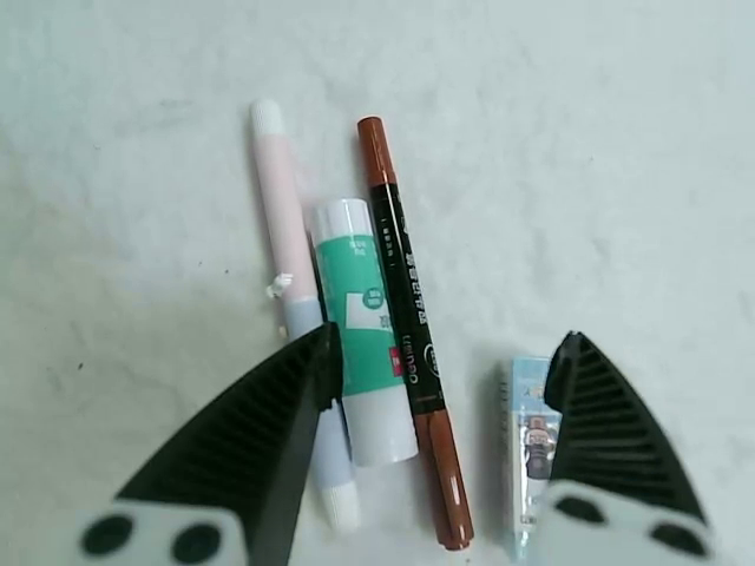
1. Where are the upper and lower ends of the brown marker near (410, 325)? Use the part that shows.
(366, 117) and (458, 550)
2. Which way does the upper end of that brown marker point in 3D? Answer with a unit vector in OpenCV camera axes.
x=-0.20, y=-0.97, z=0.17
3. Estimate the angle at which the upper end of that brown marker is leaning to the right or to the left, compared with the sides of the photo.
Left by 12 deg
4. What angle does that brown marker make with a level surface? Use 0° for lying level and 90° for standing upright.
1 deg
